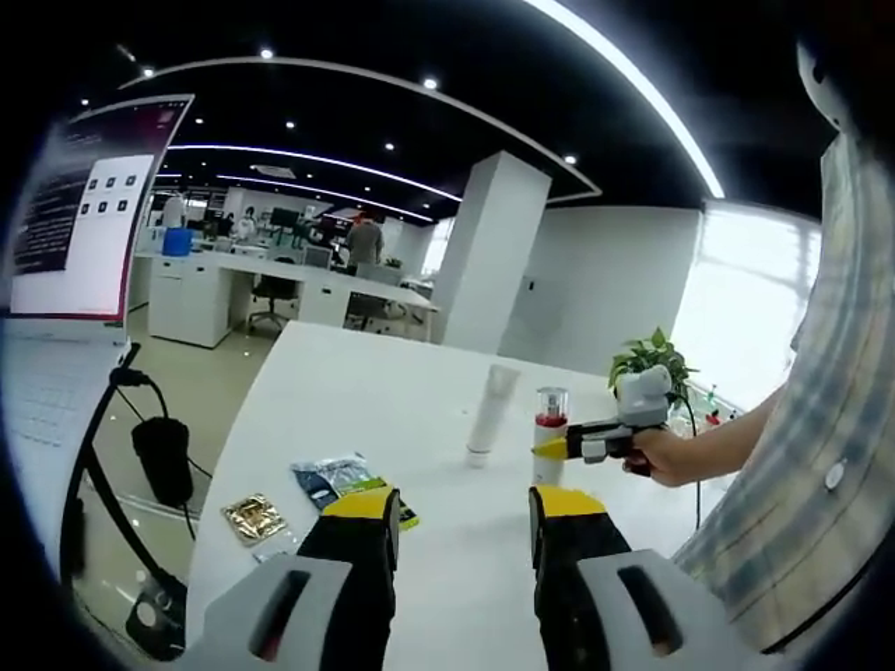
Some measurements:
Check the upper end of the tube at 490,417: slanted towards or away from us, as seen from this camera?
towards us

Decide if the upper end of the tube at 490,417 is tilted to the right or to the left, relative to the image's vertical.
to the right

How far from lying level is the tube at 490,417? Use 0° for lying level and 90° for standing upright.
87 deg

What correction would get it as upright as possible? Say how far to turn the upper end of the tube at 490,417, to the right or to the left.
turn it 2 deg to the right

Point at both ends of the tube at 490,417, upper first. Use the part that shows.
506,367 and 472,466

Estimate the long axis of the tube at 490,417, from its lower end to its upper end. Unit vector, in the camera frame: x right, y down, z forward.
x=0.26, y=-0.95, z=-0.16

